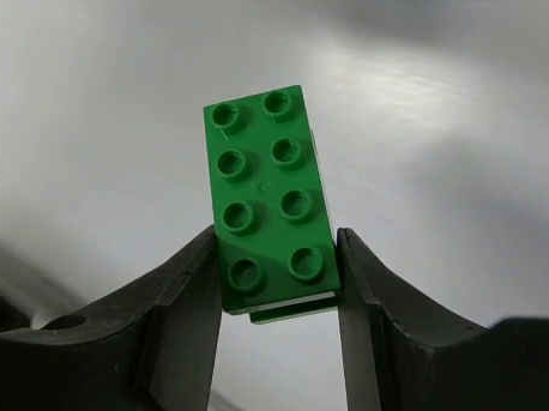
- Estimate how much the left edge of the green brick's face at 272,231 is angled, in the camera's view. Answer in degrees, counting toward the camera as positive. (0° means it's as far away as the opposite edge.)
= -11
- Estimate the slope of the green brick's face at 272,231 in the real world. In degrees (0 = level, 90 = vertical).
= 31 degrees
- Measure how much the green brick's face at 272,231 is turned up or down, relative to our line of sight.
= 15 degrees up
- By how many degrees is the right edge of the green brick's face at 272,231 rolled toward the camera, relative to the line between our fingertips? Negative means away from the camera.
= 7
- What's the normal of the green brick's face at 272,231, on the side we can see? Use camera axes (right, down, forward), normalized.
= (-0.18, -0.30, -0.94)
